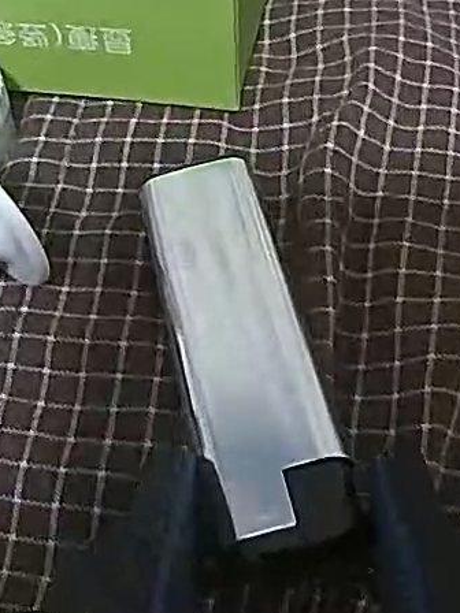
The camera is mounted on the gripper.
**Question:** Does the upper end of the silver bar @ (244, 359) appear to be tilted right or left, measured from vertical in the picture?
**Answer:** Left

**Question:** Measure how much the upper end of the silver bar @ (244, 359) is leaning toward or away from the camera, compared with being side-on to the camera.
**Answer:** 30° away

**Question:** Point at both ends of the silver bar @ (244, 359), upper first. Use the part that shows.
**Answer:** (186, 166) and (303, 550)

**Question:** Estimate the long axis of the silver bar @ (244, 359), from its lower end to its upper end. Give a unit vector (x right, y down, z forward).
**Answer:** (-0.25, -0.81, 0.53)

